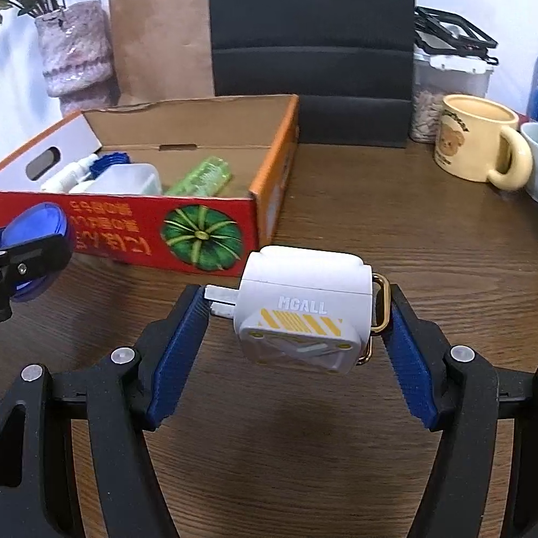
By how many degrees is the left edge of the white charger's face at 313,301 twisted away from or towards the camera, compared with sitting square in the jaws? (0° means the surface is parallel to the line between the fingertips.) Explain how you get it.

Normal (right, down, forward): x=-0.06, y=-0.51, z=-0.86
Line between the fingertips: x=1.00, y=0.01, z=-0.07
Result: 0 degrees.

